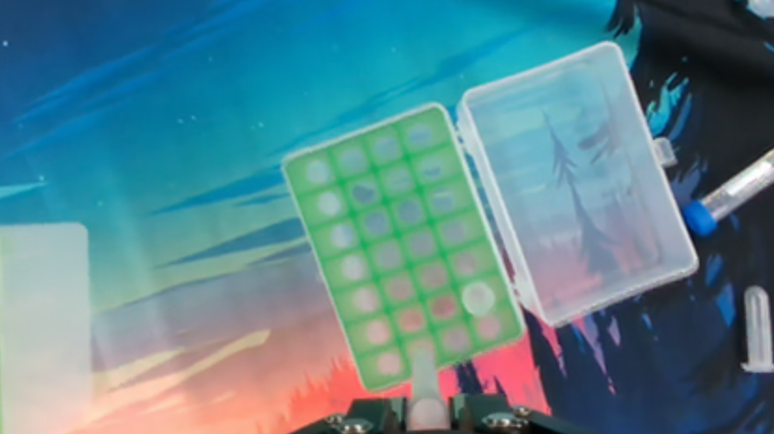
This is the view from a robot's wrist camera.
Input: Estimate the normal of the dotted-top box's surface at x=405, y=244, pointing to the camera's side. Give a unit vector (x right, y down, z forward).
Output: [-0.06, 0.03, -1.00]
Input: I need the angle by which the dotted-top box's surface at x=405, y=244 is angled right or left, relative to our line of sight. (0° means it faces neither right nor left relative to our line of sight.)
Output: 2 degrees left
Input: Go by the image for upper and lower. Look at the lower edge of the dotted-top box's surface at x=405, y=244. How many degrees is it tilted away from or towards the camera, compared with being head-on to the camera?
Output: 4 degrees away
